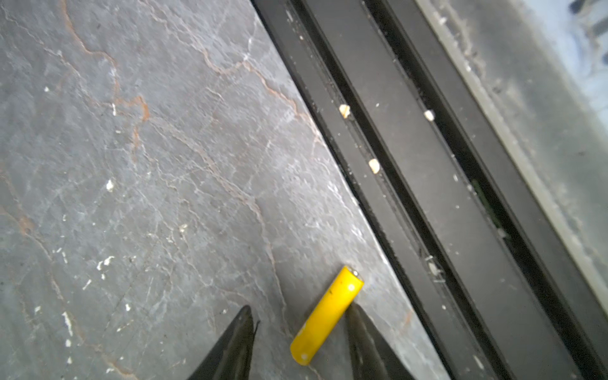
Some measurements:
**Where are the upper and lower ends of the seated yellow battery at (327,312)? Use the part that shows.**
(356,271) and (295,360)

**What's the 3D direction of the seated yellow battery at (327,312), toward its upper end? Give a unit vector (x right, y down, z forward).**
[0.57, -0.82, -0.04]

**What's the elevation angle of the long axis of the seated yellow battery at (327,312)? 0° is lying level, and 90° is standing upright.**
2 degrees

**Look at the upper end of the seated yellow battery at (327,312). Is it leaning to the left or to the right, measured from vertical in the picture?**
to the right

